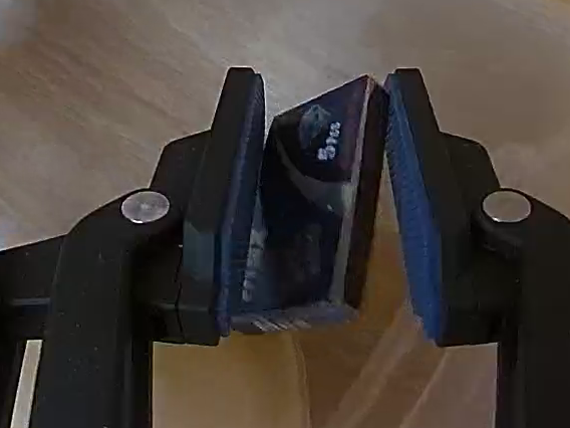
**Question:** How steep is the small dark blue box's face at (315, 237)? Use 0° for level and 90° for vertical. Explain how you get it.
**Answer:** Normal (right, down, forward): (-0.53, -0.49, -0.70)
Up: (0.06, -0.19, -0.98)
Result: 42 deg.

